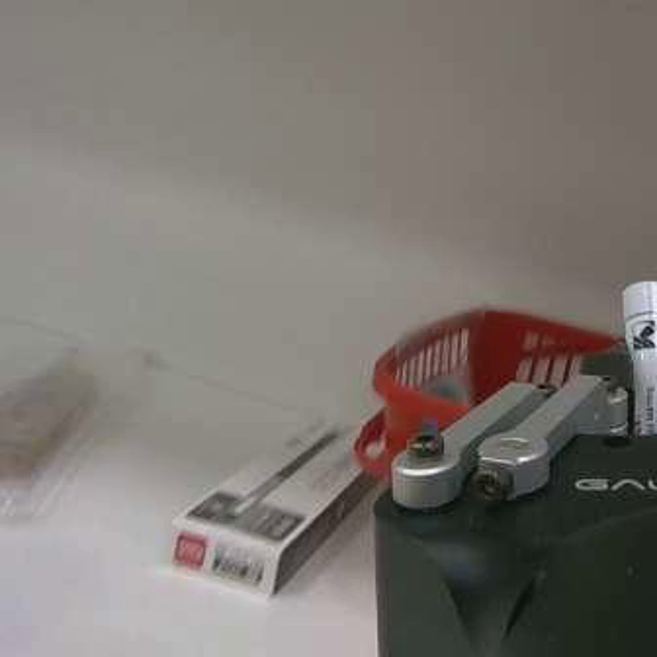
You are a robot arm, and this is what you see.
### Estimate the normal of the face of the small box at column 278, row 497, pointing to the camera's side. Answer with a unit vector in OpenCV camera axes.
(0.15, -0.94, -0.32)

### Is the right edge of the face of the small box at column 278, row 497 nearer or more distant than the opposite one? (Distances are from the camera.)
More distant

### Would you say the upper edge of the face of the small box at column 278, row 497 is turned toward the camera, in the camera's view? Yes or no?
No

